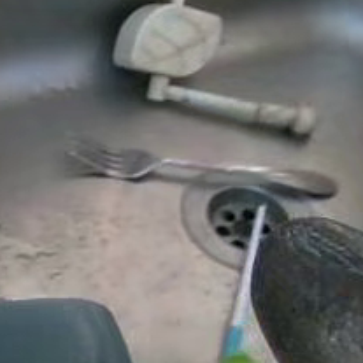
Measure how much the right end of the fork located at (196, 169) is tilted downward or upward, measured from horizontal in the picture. Down by 6 degrees.
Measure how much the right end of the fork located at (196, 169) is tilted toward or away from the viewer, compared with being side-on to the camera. Away by 14 degrees.
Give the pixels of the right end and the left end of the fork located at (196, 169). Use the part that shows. (338, 183) and (66, 156)
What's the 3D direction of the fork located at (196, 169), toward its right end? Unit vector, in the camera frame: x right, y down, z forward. [0.97, 0.10, 0.22]
